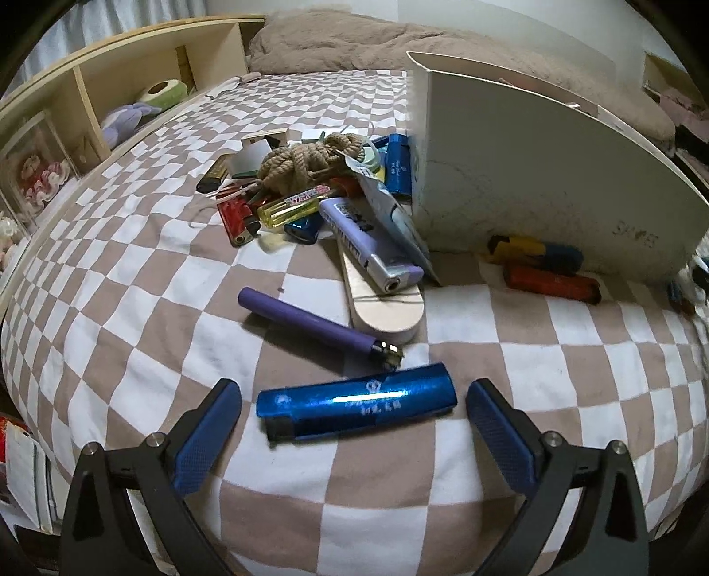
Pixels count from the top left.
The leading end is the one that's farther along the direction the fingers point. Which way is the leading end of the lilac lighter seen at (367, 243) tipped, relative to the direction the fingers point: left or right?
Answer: Left
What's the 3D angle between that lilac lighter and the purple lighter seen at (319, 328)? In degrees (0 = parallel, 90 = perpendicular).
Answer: 39°
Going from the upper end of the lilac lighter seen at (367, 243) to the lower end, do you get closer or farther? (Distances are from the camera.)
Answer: Closer
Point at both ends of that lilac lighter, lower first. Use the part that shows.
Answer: (408, 291) and (326, 197)
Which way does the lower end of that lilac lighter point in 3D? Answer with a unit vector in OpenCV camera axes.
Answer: [0.46, 0.68, -0.57]
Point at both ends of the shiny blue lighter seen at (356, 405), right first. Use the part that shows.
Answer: (452, 381) and (257, 419)
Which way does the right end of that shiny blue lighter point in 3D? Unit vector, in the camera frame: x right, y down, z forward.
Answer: [0.98, -0.14, 0.16]
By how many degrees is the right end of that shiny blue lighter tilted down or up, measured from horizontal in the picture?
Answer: Up by 11°
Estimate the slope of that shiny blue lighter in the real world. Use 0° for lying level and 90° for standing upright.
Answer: 2°
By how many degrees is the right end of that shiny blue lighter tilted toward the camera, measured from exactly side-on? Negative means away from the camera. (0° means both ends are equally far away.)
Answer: -6
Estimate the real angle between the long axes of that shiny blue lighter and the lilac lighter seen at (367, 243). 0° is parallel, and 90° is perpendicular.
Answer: 75°
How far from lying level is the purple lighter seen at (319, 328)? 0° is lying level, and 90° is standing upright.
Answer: 2°
